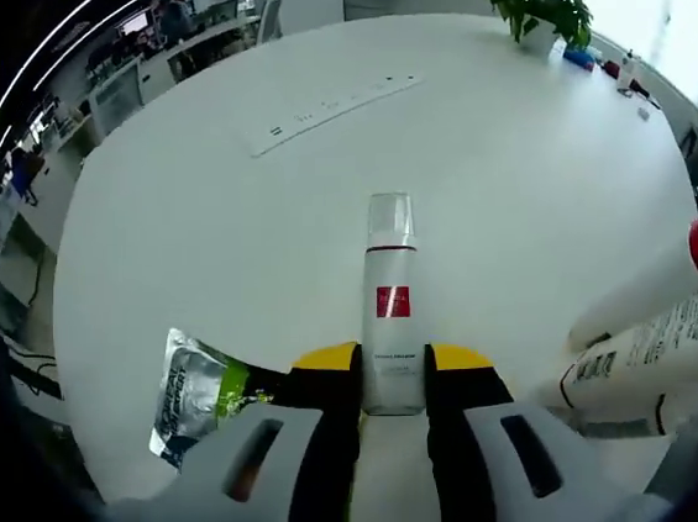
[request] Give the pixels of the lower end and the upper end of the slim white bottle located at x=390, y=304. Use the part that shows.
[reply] x=388, y=414 and x=392, y=193
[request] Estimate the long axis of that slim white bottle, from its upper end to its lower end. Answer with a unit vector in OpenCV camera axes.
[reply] [-0.10, 0.88, -0.47]
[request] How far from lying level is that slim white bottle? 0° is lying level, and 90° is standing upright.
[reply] 1 deg.
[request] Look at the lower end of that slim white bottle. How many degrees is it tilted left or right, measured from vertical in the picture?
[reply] 1 deg left.
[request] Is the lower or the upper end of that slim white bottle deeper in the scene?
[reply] Upper.
